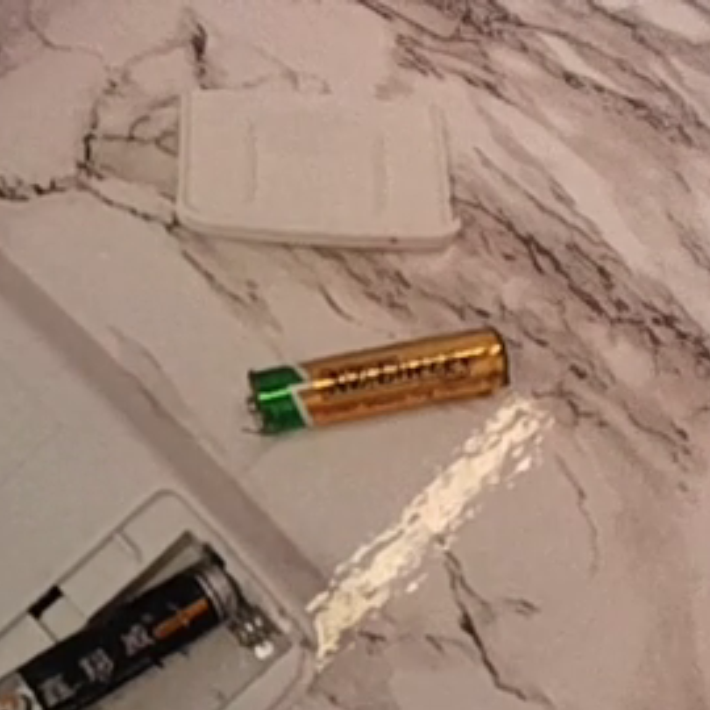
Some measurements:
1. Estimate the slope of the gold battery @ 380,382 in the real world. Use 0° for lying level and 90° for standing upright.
1 degree
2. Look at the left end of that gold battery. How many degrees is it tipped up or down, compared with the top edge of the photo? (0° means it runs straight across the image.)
Down by 12 degrees
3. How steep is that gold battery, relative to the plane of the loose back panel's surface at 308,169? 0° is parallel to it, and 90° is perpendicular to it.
0 degrees
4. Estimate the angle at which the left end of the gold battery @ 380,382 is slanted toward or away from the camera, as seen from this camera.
Toward by 16 degrees
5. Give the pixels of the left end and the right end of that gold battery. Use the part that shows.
252,410 and 508,356
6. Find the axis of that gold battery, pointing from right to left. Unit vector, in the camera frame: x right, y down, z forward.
(-0.94, 0.21, -0.25)
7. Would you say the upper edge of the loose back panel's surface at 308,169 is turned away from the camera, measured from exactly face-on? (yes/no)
Yes
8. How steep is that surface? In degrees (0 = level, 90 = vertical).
1 degree
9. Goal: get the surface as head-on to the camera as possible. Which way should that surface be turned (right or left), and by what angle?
Turn it left by 6 degrees
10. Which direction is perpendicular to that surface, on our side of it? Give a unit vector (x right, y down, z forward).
(0.15, -0.41, -0.90)
